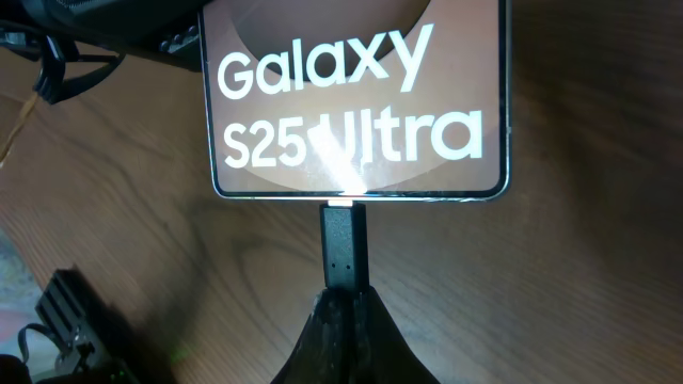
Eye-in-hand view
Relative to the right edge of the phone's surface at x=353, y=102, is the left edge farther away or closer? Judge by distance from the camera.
Farther away

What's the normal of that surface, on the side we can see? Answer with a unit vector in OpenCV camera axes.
(-0.35, 0.13, -0.93)

